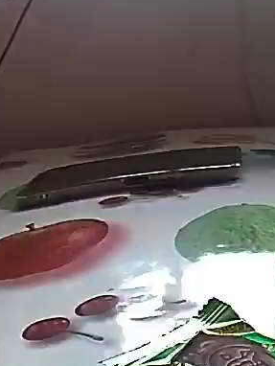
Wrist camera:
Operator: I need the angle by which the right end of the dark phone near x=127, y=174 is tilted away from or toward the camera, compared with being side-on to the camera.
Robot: Toward the camera by 11 degrees.
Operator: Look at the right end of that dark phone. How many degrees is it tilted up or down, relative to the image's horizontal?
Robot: Up by 8 degrees.
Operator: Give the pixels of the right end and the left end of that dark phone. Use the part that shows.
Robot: x=242, y=163 and x=12, y=194
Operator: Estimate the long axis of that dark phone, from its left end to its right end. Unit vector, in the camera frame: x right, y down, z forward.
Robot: [0.98, -0.10, -0.17]
